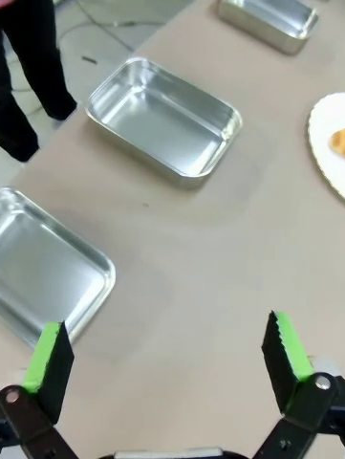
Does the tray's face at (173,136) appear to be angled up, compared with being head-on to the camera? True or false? True.
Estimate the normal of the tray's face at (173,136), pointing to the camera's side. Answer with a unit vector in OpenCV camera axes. (0.11, -0.29, -0.95)
